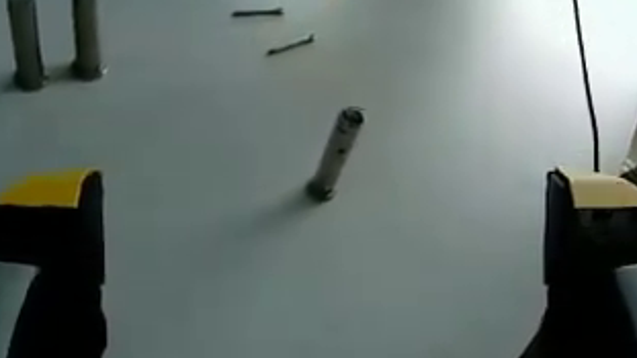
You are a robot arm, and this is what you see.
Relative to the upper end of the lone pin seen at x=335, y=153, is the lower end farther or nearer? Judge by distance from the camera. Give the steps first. Ends: lower x=315, y=201; upper x=355, y=106
Axis, upper to lower (right, down, forward): (-0.25, 0.62, 0.74)
Result: farther
